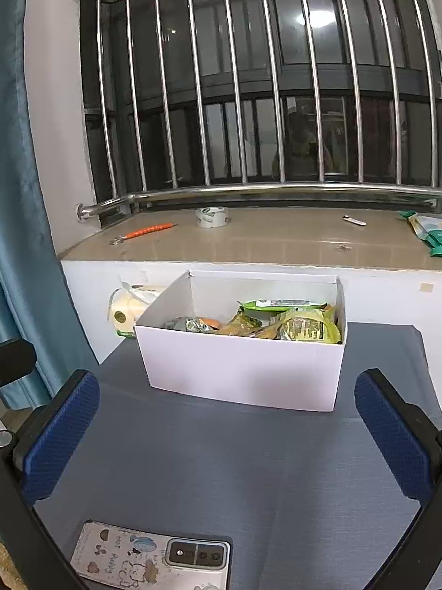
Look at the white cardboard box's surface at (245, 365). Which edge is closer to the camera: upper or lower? upper
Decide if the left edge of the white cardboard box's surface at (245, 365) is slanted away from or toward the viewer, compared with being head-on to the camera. away
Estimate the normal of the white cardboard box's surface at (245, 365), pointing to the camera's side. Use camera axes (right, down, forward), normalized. (-0.29, 0.45, -0.84)
